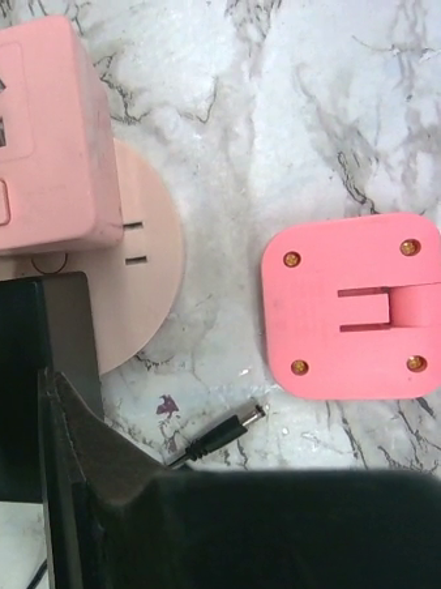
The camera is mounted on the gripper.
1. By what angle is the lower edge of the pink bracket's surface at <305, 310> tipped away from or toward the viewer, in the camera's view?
Away by 5°.
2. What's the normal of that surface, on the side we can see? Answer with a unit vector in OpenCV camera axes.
x=-0.02, y=0.06, z=-1.00
